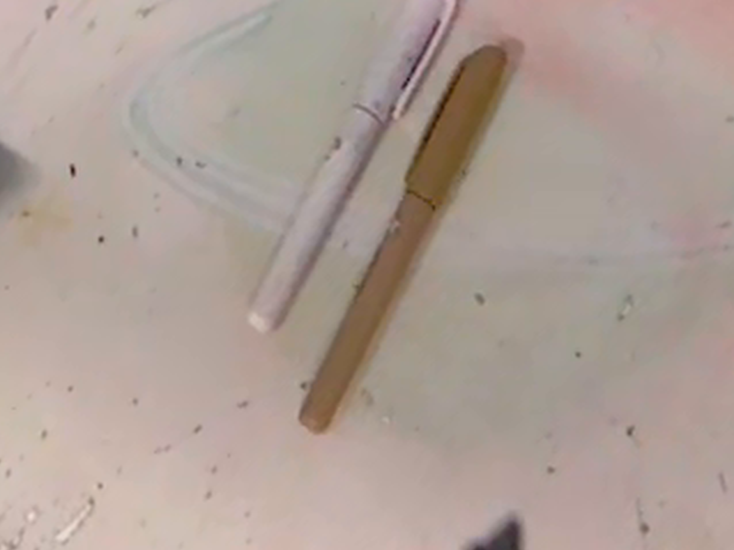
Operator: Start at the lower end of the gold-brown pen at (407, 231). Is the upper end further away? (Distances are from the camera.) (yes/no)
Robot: Yes.
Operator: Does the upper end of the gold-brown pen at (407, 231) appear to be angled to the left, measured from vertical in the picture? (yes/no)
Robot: No.
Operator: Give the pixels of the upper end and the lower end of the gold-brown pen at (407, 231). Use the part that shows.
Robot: (499, 39) and (310, 431)
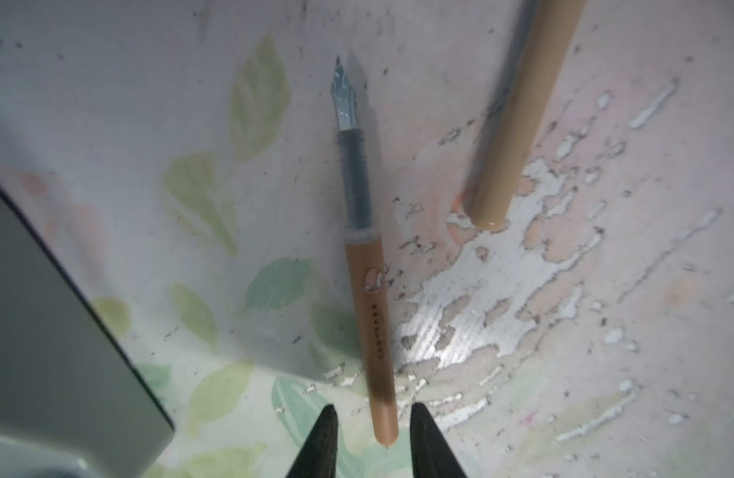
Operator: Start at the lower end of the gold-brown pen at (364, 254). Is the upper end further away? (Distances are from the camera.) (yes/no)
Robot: No.
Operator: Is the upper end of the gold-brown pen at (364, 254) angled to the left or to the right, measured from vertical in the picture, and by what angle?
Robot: 7° to the left.
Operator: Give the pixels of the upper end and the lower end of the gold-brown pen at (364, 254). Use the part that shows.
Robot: (339, 57) and (387, 446)
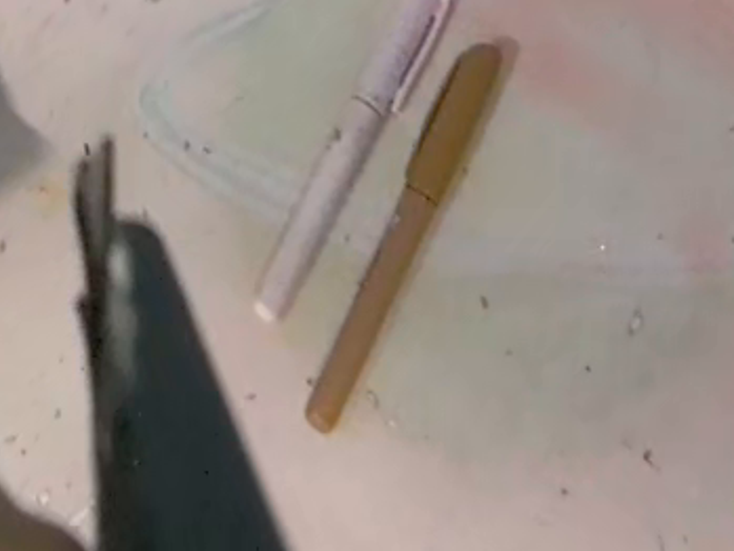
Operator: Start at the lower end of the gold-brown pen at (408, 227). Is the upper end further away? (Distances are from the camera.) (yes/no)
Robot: Yes.
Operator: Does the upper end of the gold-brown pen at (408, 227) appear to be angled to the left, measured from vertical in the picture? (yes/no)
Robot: No.
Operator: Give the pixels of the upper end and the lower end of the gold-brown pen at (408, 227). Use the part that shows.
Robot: (494, 38) and (316, 428)
